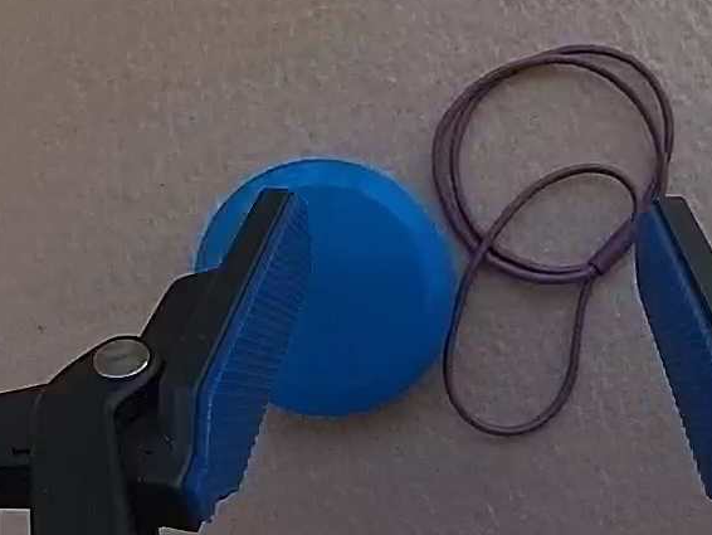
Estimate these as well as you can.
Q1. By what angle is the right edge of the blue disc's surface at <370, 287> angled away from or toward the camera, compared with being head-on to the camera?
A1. 1° toward the camera.

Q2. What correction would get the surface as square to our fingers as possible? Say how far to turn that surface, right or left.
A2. Turn it 8° left.

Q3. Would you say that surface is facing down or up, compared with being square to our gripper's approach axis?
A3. Up.

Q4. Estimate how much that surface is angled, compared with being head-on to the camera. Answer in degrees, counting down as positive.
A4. 1

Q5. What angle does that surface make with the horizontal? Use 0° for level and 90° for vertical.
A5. 3°.

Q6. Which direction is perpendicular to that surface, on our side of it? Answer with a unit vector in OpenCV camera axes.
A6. (-0.03, -0.01, -1.00)

